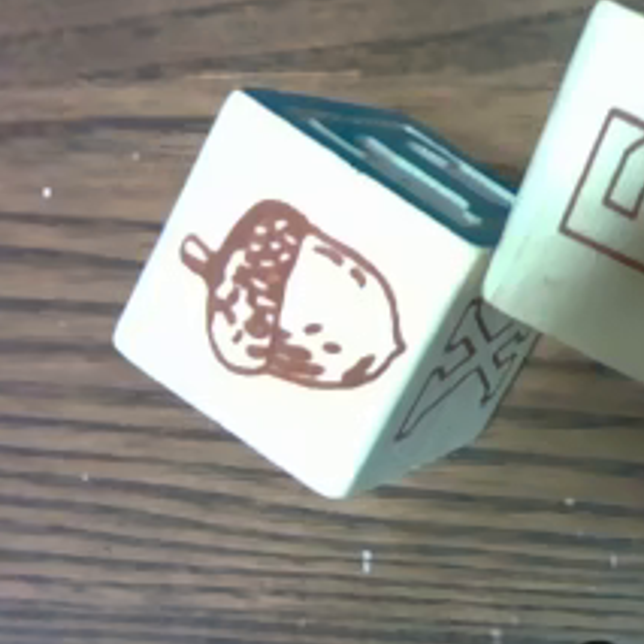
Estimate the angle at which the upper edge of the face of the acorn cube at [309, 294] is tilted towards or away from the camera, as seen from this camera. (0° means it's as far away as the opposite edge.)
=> 5 degrees towards the camera
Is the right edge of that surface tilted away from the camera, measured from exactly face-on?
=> Nope
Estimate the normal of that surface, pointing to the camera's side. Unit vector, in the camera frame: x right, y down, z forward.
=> x=-0.56, y=0.10, z=-0.82
